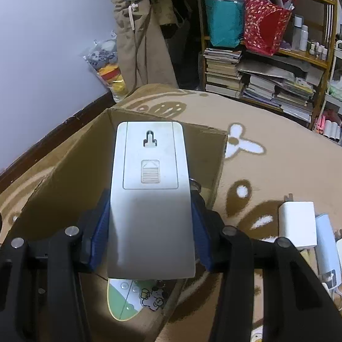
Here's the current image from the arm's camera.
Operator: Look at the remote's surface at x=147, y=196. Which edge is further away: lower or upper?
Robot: the upper edge
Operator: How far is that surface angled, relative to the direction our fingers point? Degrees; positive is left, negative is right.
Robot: 4
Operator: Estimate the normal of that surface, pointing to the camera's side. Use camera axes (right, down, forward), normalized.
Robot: x=0.06, y=-0.39, z=-0.92
